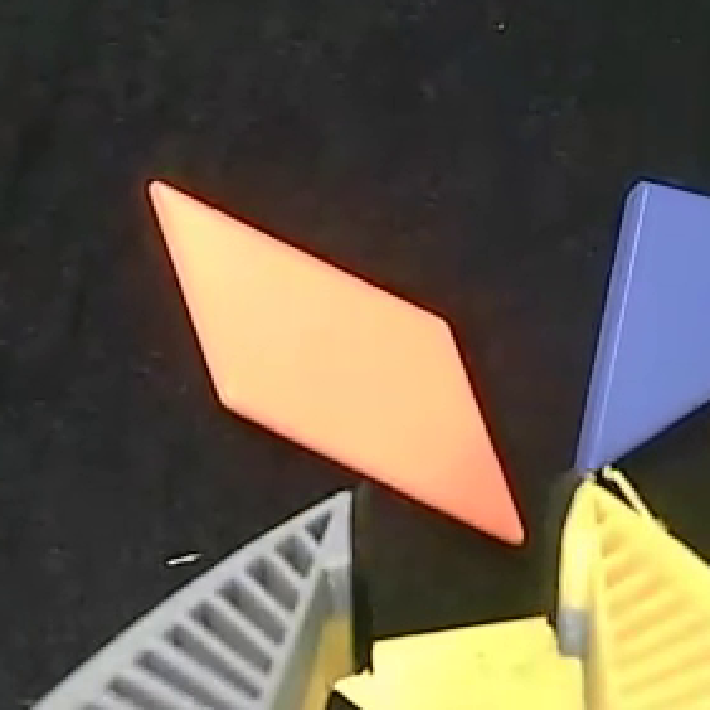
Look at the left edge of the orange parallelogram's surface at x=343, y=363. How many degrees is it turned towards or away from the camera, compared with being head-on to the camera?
towards the camera by 1 deg
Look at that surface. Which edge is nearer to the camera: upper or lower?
the lower edge
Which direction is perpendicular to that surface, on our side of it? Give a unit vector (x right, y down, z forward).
[0.03, -0.17, -0.98]
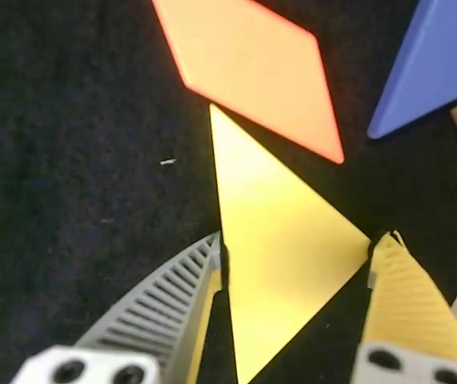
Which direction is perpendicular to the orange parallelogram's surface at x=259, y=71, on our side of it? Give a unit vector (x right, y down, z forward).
[-0.03, 0.37, -0.93]
